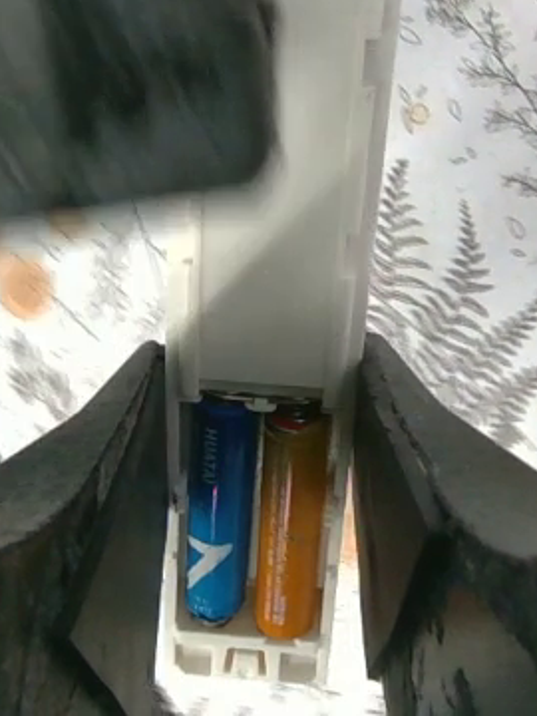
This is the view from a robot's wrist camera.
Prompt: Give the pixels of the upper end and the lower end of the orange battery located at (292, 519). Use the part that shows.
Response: (300, 407) and (282, 640)

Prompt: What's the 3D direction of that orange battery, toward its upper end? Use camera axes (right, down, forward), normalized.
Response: x=0.05, y=-0.87, z=-0.49

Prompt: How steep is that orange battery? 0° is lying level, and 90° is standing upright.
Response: 23°

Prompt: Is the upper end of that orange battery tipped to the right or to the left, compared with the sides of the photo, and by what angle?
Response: right by 4°

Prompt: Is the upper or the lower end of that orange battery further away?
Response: lower

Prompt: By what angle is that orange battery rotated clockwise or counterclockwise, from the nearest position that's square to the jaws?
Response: CW by 4°

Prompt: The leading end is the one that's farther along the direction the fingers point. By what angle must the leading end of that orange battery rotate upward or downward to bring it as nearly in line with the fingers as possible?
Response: turn it down by 62°

